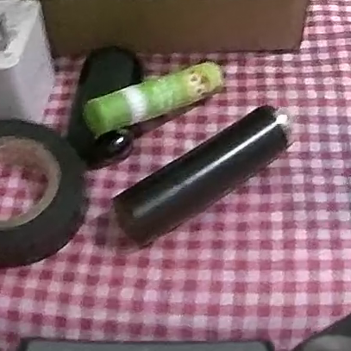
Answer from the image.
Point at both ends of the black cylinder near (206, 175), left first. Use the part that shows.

(119, 230) and (290, 118)

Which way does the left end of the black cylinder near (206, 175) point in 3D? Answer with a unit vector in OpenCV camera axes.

x=-0.81, y=0.52, z=-0.29

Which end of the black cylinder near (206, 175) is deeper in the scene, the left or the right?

Right

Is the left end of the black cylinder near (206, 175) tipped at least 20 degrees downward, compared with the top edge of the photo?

Yes

